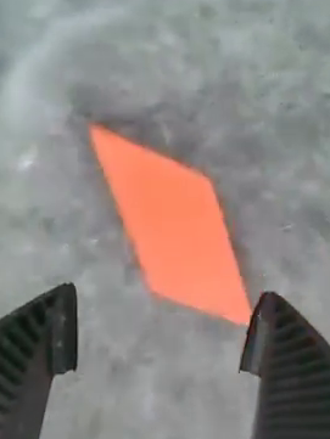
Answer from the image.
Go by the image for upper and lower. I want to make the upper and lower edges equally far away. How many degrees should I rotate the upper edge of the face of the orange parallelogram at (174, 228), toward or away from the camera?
turn it away from the camera by 21°
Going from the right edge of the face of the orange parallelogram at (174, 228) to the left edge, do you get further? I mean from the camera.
no
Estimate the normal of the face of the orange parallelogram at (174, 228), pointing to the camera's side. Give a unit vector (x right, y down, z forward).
(0.20, 0.33, -0.92)
